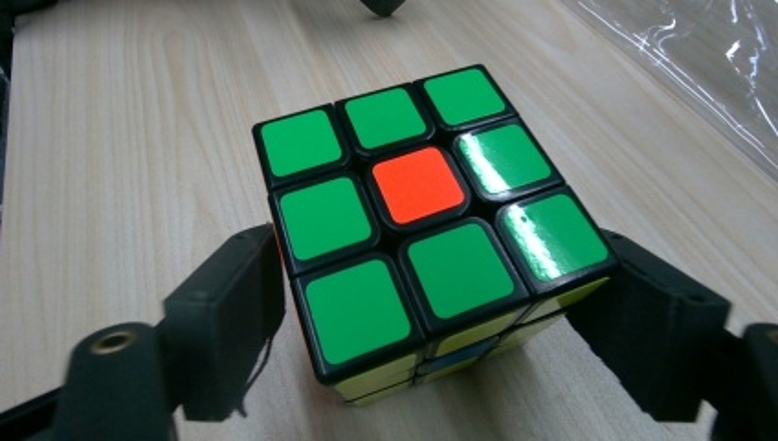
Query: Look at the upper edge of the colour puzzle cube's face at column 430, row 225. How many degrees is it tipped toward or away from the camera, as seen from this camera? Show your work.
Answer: Normal (right, down, forward): [-0.01, -0.47, -0.88]
Result: away from the camera by 27°
